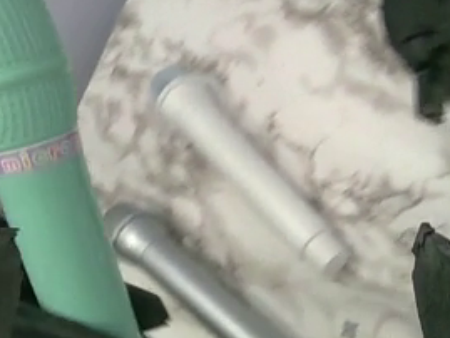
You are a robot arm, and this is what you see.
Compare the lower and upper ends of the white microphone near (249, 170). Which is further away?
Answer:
upper
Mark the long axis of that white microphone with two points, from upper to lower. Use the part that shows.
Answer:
(159, 71) and (340, 270)
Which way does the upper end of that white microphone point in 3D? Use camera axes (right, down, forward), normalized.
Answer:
[-0.55, -0.63, 0.55]
